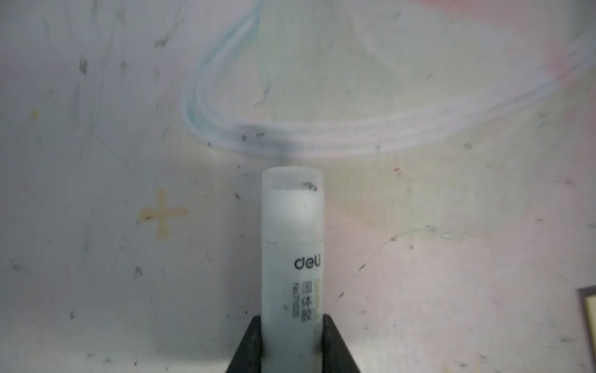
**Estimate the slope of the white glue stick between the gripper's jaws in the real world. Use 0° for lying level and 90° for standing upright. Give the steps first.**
Ends: upper (291, 166); lower (290, 372)
Axis, lower to upper (right, down, forward): (0.00, -1.00, 0.09)
Up: (0.07, -0.13, -0.99)
Result: 2 degrees.

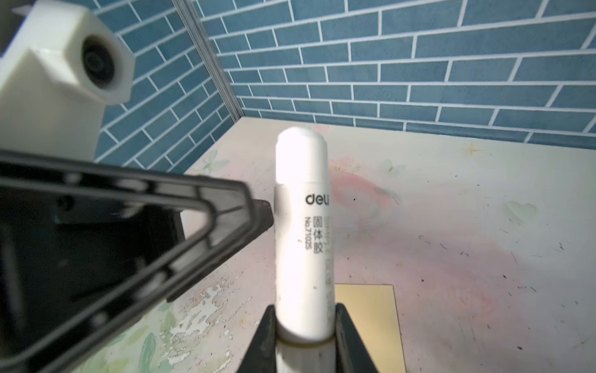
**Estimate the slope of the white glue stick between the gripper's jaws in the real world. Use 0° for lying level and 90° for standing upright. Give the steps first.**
Ends: upper (302, 127); lower (306, 372)
Axis, lower to upper (right, down, forward): (-0.01, -0.99, 0.16)
Up: (-0.26, -0.67, -0.69)
Result: 34 degrees.

